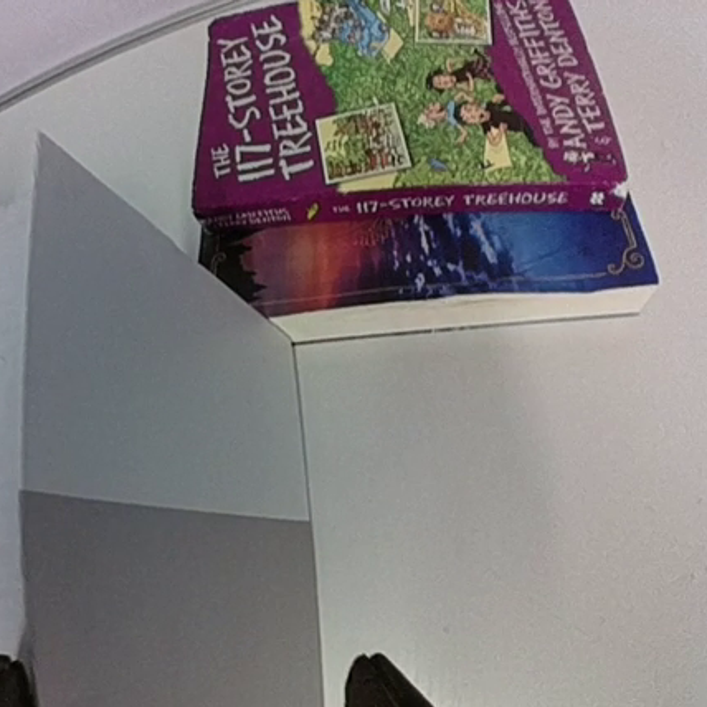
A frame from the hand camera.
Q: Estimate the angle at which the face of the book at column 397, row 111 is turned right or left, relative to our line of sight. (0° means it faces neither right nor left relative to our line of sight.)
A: 9 degrees left.
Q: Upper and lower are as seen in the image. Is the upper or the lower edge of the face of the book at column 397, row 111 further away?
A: The upper edge.
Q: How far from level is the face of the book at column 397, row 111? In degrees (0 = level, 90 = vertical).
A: 2 degrees.
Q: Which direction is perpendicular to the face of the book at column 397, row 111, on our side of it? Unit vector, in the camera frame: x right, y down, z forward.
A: [-0.17, -0.27, -0.95]
